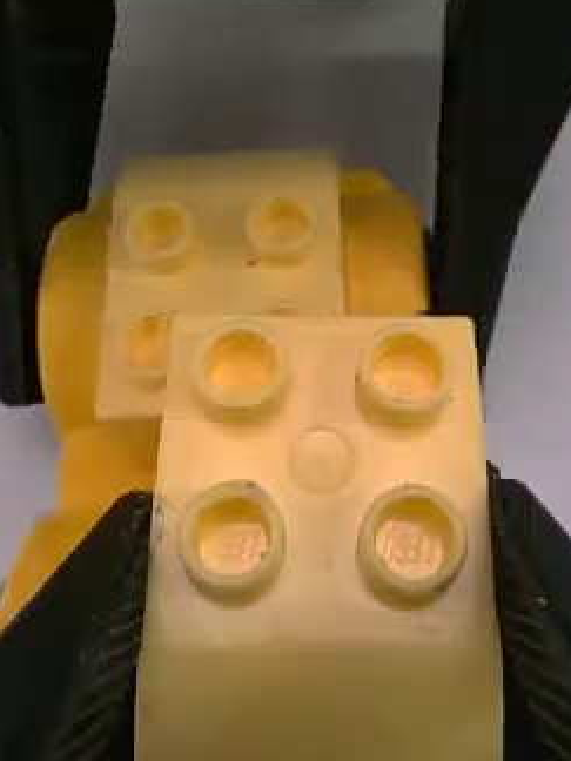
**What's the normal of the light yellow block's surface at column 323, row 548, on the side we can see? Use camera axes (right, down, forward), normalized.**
[-0.07, -0.33, -0.94]

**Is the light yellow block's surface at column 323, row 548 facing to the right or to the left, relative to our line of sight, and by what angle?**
to the left by 2°

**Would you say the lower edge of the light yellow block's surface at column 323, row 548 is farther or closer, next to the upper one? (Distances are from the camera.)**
closer

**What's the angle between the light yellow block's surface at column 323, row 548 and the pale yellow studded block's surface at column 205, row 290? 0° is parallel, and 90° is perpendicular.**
6°

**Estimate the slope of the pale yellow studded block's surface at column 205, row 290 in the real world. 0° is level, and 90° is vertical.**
6°

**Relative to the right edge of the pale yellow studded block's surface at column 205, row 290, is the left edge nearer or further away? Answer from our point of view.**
further away

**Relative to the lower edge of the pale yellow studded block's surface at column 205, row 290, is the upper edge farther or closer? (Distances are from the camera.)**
farther

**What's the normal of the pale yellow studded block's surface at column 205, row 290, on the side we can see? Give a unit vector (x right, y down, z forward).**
[-0.16, -0.27, -0.95]

